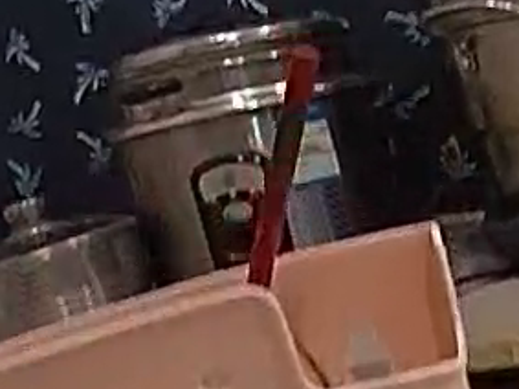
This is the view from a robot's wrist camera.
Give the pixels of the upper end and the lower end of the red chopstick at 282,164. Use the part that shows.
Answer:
307,45 and 258,285
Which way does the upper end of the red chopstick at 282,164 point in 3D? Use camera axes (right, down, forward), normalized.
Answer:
(0.16, -0.96, -0.21)
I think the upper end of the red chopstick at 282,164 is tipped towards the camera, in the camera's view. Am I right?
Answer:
yep
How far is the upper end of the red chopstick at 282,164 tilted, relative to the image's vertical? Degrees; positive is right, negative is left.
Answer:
12
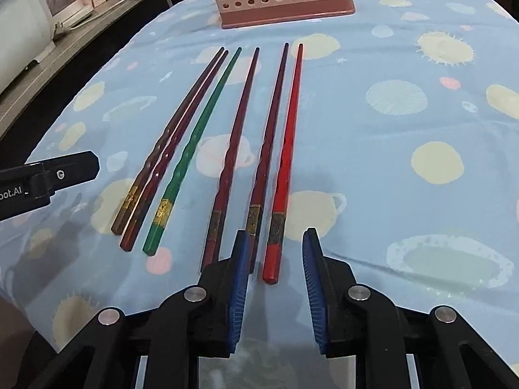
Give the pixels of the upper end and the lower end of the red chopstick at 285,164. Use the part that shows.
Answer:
300,44 and 269,284
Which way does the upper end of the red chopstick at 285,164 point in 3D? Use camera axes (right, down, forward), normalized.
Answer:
(0.16, -0.84, 0.53)
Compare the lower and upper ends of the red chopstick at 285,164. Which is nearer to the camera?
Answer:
the lower end
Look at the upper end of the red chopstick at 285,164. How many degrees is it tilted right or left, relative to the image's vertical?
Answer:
right by 8 deg
